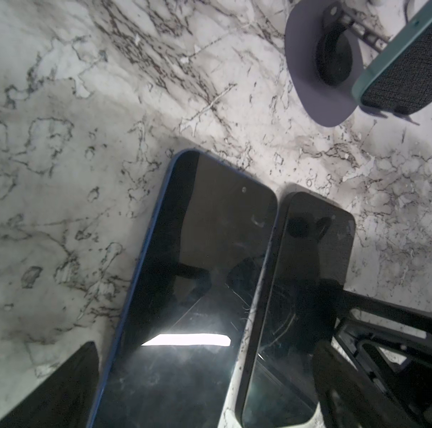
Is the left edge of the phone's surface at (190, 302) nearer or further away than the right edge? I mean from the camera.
Nearer.
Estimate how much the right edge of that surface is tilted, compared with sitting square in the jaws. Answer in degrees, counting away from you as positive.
27
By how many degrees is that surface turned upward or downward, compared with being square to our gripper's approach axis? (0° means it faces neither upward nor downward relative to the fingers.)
Up by 21°.
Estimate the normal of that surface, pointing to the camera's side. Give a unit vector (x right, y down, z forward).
(0.50, 0.06, -0.86)
